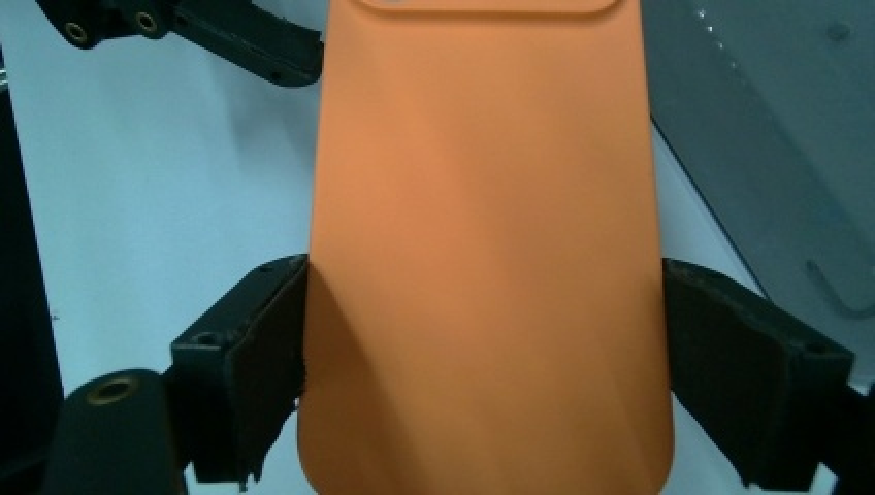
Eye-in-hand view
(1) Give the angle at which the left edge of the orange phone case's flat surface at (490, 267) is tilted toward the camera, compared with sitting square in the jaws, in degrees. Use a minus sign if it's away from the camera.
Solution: -2
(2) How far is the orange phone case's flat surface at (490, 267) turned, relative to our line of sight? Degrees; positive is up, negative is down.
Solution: 9
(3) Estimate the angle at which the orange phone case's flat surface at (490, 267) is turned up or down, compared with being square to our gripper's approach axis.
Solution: up by 29 deg
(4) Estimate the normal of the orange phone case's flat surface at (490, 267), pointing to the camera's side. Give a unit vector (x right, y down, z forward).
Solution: x=-0.02, y=-0.19, z=-0.98
